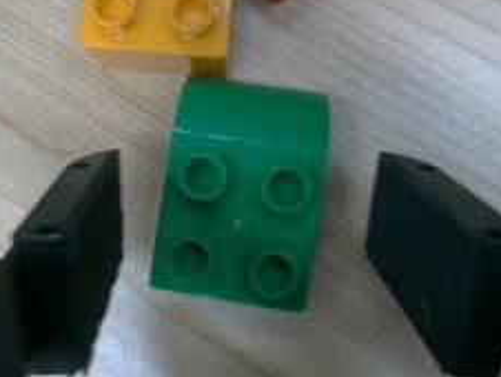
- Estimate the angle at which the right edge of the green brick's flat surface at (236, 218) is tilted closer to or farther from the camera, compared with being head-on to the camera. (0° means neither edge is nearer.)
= 2 degrees closer to the camera
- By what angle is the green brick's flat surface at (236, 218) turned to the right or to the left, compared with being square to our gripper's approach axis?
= 7 degrees to the left
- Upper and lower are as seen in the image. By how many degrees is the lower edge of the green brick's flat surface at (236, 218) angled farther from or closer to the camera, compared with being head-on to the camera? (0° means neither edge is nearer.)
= 6 degrees farther from the camera
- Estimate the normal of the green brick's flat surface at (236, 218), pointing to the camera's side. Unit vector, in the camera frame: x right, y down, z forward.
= [0.00, 0.04, -1.00]
